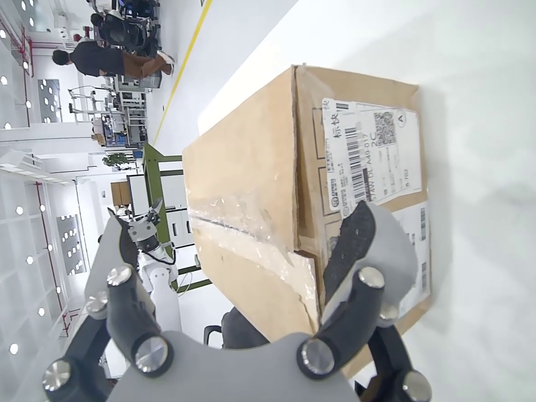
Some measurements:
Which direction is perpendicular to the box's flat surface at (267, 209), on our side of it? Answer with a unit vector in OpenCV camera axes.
x=-0.82, y=0.17, z=-0.55
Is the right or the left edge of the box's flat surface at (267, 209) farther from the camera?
left
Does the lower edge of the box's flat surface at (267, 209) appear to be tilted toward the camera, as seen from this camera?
no
